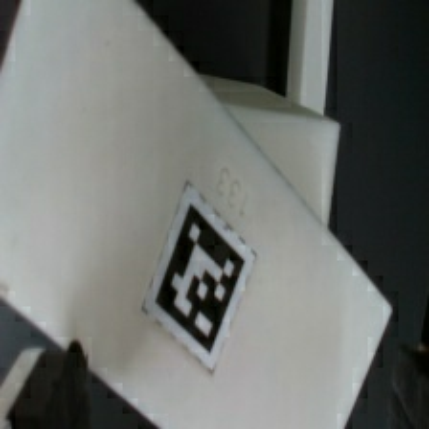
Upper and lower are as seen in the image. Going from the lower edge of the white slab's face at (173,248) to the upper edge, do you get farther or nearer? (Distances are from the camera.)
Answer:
nearer
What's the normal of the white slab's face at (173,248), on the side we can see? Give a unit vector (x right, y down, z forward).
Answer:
(0.16, 0.23, -0.96)
